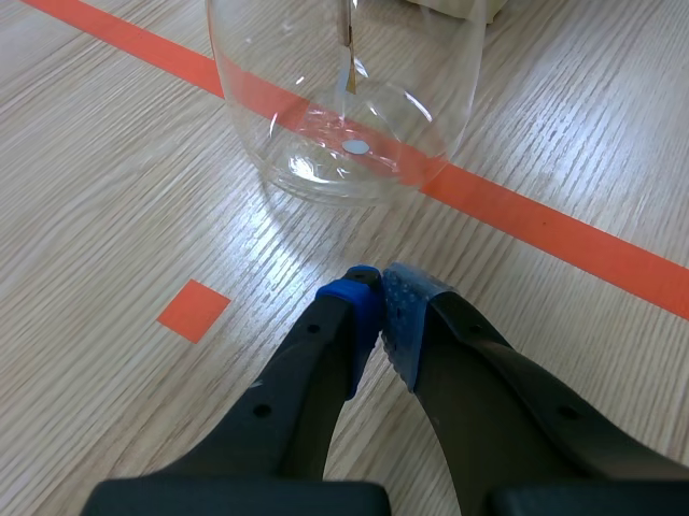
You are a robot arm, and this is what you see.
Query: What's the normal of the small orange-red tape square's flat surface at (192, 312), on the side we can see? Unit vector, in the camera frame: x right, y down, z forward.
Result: [-0.09, -0.49, -0.87]
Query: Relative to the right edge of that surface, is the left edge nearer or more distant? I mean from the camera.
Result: more distant
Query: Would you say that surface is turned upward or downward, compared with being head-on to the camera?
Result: up
